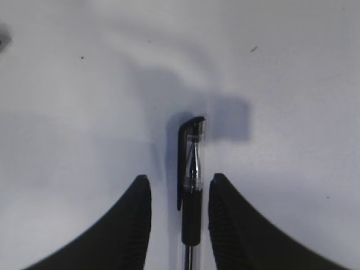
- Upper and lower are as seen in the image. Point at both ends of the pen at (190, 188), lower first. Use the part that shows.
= (191, 269) and (189, 116)
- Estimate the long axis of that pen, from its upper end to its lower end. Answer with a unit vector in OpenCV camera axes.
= (0.02, 0.97, 0.23)
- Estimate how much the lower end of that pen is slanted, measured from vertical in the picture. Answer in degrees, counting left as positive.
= -1
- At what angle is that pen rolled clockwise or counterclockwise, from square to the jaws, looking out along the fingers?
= 1 degree counterclockwise.
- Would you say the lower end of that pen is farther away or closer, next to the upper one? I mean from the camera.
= Farther away.
